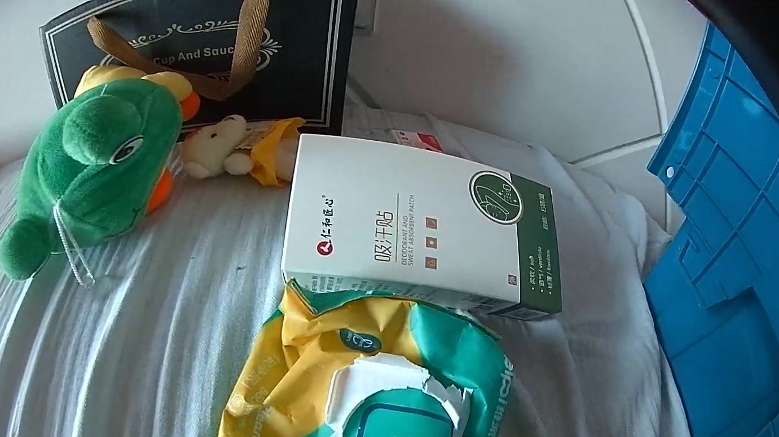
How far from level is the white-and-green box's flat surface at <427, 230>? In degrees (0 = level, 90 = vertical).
26 deg
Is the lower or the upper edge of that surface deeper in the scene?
upper
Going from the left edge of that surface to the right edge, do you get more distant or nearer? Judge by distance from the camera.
more distant
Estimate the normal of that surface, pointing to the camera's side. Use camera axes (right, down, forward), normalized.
x=0.18, y=-0.44, z=-0.88
